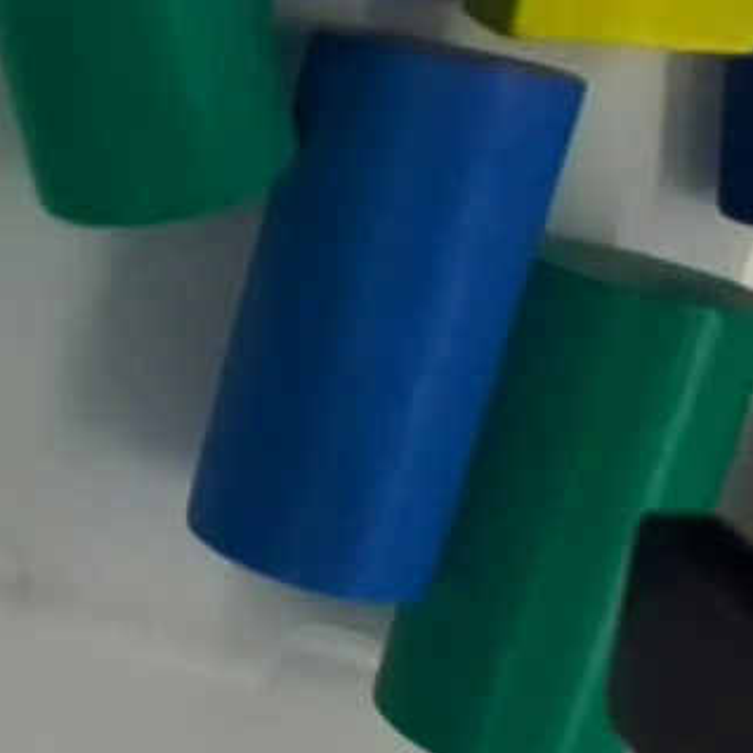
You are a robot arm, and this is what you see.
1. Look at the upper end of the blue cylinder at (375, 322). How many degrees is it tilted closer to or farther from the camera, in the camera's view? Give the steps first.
Ends: upper (442, 46); lower (309, 590)
Axis, lower to upper (right, down, forward): (0.22, -0.96, -0.19)
Result: 10 degrees closer to the camera.
